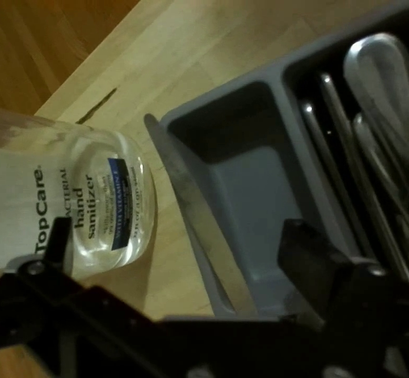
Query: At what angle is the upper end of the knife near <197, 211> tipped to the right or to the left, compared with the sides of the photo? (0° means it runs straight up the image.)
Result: left by 26 degrees
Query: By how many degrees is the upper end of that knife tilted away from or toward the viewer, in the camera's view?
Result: away by 3 degrees
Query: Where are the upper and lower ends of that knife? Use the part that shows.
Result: <148, 113> and <250, 317>
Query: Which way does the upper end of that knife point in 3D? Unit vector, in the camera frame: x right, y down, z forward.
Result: x=-0.44, y=-0.90, z=0.09
